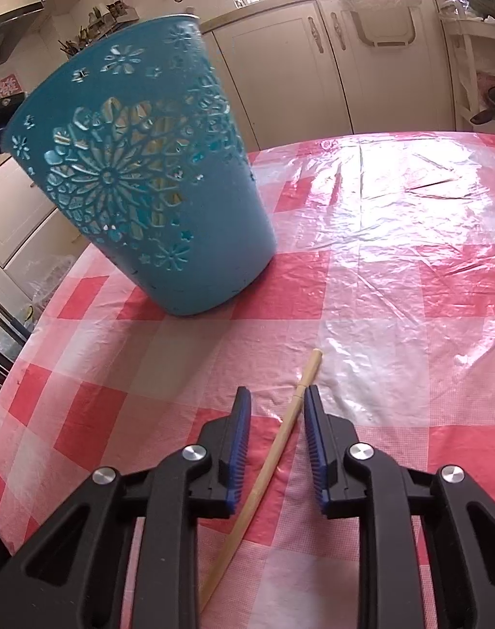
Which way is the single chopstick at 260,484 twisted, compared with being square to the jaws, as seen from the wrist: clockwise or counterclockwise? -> Clockwise
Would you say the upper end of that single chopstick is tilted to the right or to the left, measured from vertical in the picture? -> To the right
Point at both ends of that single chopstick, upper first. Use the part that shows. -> 318,348 and 197,611
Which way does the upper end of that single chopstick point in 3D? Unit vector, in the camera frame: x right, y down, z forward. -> x=0.44, y=-0.77, z=0.46
